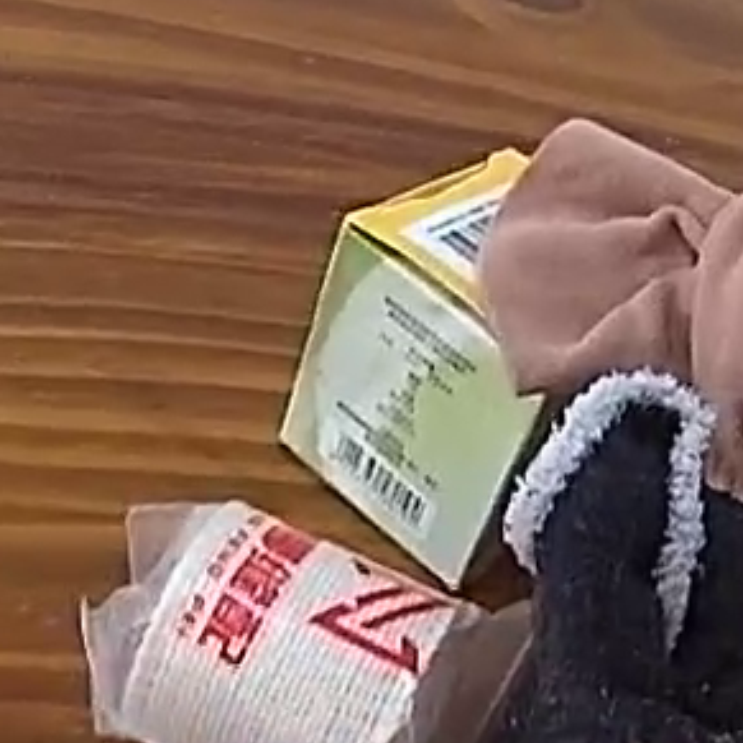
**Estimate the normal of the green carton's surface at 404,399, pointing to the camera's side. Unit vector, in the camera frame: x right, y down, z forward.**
(-0.63, 0.38, -0.68)

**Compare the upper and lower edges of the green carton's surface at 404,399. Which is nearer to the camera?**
the upper edge

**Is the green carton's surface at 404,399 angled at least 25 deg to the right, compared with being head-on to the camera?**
no

